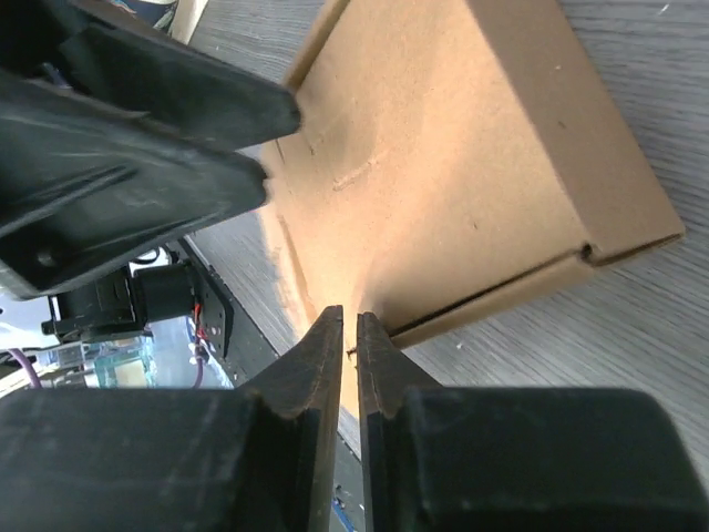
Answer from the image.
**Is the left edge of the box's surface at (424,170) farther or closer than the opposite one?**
farther

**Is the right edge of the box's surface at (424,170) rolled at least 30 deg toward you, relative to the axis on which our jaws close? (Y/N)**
Y

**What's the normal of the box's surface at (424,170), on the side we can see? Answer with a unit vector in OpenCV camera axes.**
[-0.81, 0.14, -0.57]

